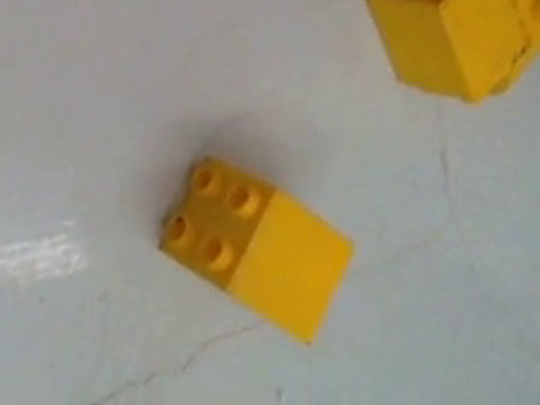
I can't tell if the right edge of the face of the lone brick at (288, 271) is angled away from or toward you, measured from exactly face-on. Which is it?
Away
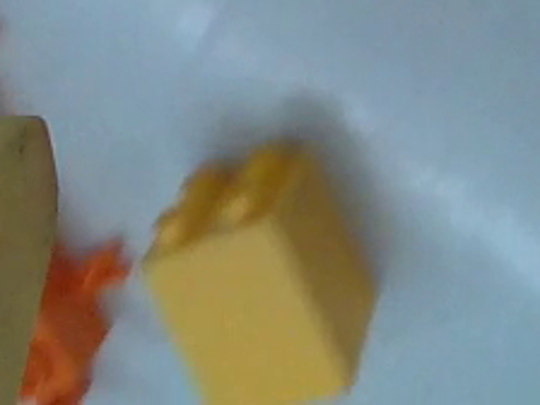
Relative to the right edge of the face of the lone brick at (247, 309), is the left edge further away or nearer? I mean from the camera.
Further away
